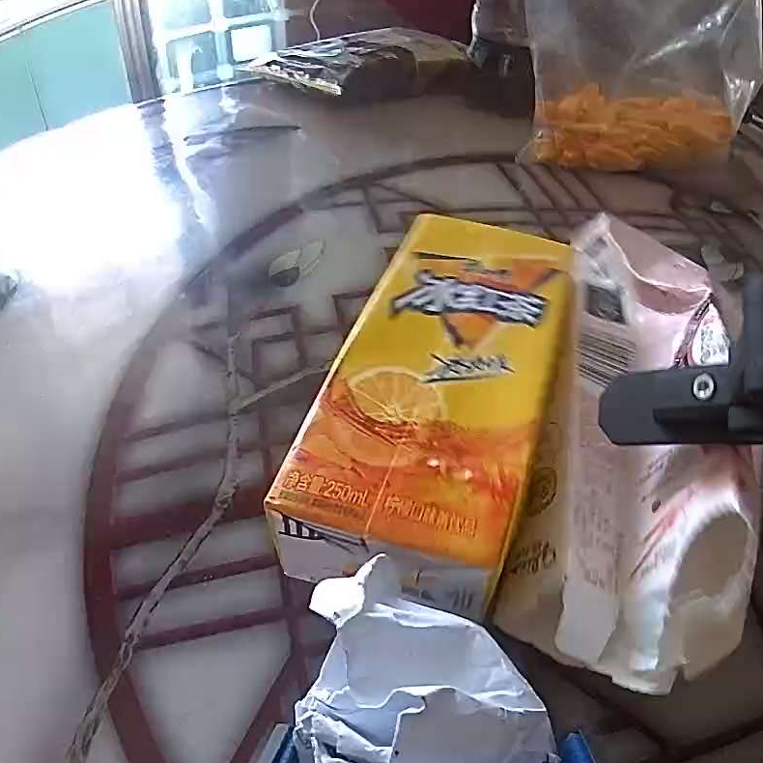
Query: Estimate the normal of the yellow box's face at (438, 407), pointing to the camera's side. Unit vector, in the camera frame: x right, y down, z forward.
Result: (-0.05, -0.67, -0.74)
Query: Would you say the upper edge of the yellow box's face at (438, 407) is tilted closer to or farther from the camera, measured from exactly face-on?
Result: farther
